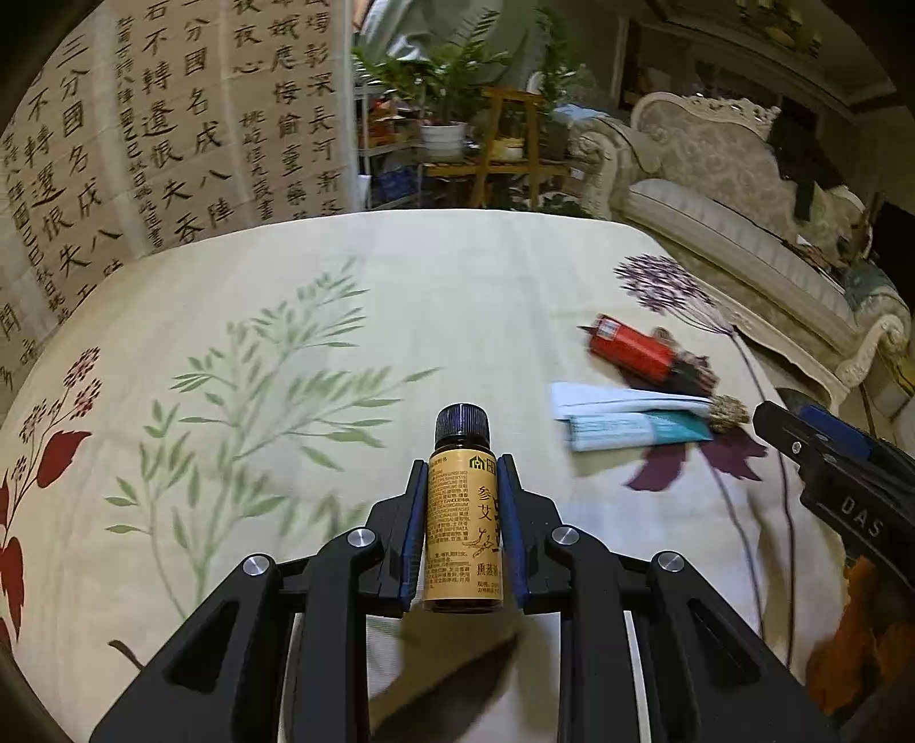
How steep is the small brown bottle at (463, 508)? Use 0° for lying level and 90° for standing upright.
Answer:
1°
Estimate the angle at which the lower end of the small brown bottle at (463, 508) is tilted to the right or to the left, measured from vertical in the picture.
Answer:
0°
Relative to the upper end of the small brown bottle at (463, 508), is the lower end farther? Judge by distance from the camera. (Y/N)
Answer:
N
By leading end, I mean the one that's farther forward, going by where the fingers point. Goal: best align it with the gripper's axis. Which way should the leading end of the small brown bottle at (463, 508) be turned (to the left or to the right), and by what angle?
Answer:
0°
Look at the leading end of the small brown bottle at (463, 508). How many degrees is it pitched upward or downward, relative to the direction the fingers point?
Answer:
34° up
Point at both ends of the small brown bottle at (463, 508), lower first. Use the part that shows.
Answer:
(464, 612) and (463, 403)
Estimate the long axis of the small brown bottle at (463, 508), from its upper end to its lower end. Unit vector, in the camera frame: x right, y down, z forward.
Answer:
(0.00, 0.74, -0.67)
